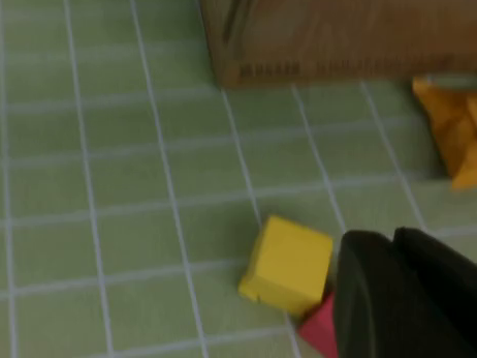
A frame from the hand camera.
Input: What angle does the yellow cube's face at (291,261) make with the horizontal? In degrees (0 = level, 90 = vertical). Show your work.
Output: Normal (right, down, forward): x=0.16, y=-0.46, z=-0.87
Up: x=0.19, y=-0.47, z=-0.86
Result: 2 degrees
